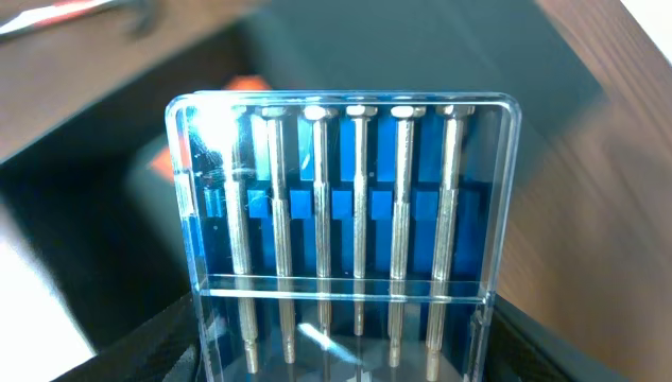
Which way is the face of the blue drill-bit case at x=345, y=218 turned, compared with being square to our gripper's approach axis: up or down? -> up
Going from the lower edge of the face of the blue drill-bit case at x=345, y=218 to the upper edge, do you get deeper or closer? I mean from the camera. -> closer
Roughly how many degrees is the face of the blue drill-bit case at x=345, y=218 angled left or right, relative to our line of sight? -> 1 deg left
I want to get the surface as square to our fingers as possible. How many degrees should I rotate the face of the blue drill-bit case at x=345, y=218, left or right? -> turn it 2 deg right
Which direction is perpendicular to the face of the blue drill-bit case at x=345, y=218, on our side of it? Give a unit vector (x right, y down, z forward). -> x=-0.05, y=0.26, z=-0.96
